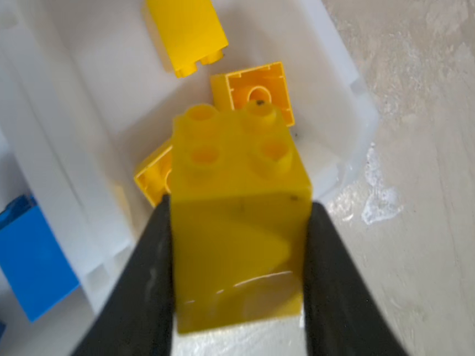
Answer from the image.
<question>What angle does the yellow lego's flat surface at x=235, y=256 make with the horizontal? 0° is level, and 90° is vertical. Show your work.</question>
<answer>Normal (right, down, forward): (0.09, 0.55, -0.83)
Up: (0.27, 0.22, -0.94)
Result: 23°</answer>
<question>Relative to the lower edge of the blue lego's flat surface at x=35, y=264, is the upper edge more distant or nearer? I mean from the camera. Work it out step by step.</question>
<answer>Normal (right, down, forward): (0.25, 0.22, -0.94)
Result: Nearer</answer>
